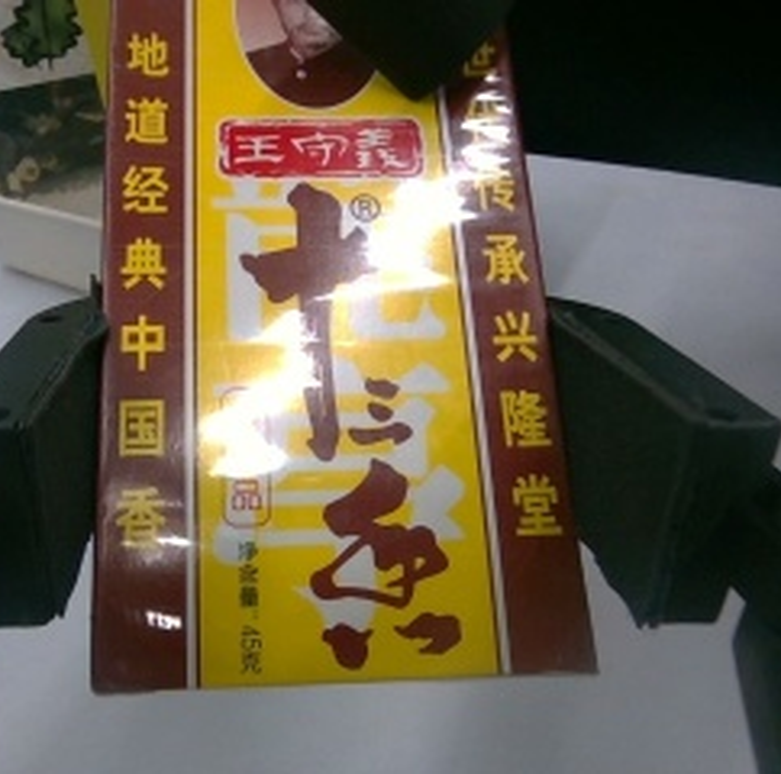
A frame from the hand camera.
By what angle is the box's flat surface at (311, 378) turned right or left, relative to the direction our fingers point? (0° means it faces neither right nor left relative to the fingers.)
Right by 4°.
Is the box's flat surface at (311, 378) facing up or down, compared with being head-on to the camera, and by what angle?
Up by 17°.
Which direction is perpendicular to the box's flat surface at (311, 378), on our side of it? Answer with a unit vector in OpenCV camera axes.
(0.21, -0.29, -0.94)
